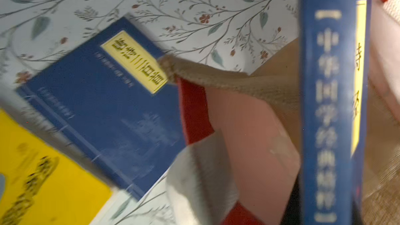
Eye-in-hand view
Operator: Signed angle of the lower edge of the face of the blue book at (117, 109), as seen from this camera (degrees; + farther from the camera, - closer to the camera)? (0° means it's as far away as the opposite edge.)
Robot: -9
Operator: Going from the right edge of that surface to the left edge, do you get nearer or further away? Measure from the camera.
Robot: Further away.
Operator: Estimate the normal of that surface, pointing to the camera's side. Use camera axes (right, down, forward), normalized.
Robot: [-0.17, -0.11, -0.98]
